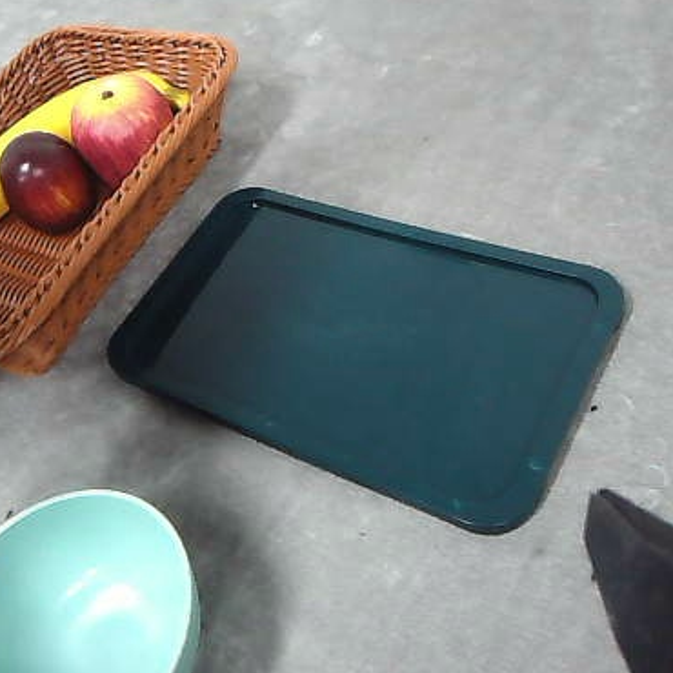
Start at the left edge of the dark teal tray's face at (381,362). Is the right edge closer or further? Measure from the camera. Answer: Closer
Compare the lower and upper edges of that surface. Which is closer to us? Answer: Lower
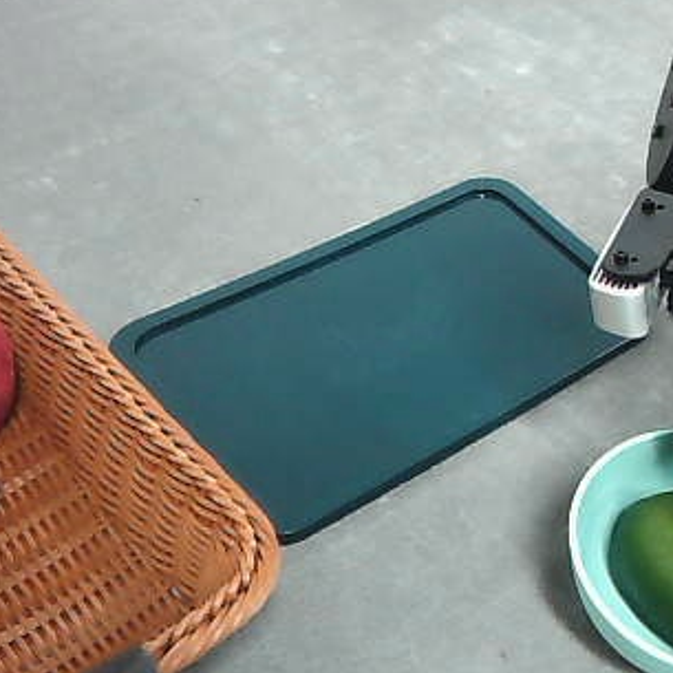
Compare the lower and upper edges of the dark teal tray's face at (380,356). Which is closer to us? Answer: Lower
